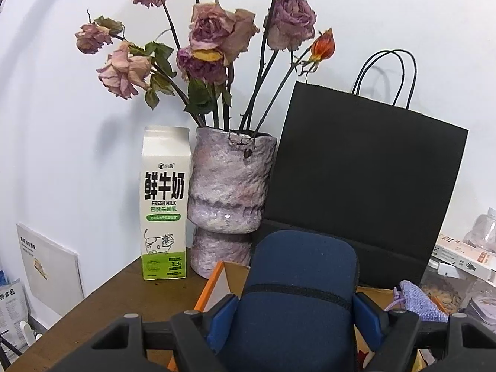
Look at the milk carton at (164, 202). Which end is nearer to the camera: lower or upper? The upper end.
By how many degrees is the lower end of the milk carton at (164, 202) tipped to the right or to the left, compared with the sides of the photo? 2 degrees to the left.
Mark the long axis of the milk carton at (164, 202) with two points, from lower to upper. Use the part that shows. (165, 279) and (170, 126)
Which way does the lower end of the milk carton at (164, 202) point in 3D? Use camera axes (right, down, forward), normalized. x=-0.12, y=0.97, z=0.19
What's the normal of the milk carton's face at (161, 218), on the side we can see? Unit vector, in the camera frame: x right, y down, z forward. x=0.35, y=0.25, z=-0.90
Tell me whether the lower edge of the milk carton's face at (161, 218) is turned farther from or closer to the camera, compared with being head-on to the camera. Farther from the camera.
